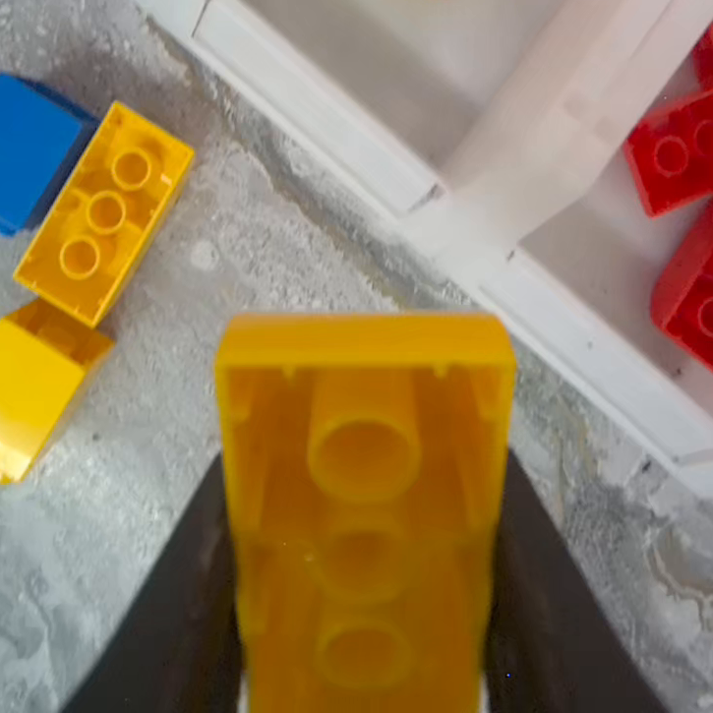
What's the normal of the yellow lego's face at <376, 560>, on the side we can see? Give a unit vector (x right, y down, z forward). (0.01, 0.57, -0.82)
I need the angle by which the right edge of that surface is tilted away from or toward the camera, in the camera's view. 3° away
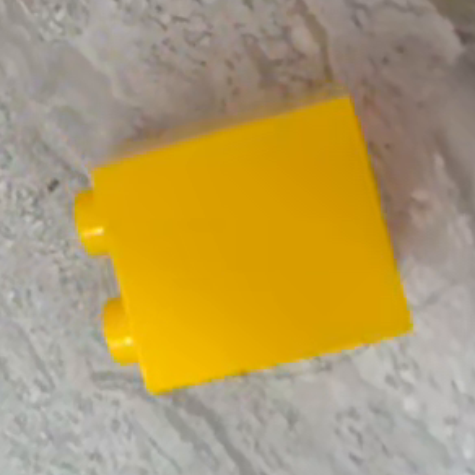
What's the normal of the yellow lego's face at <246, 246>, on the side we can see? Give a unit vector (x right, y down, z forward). (-0.06, 0.18, -0.98)
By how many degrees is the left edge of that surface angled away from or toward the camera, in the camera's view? 3° away
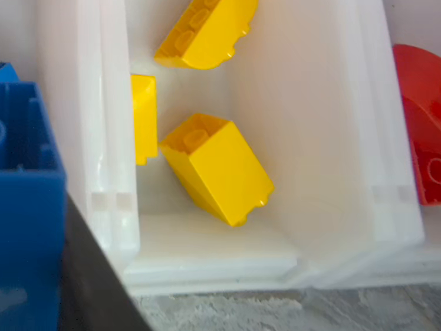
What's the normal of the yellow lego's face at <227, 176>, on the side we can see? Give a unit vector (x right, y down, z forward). (0.54, 0.18, -0.82)
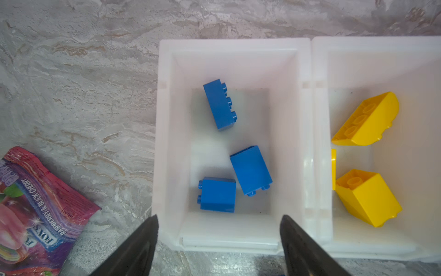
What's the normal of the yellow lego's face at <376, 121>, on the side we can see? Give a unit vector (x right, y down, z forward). (-0.02, -0.06, -1.00)
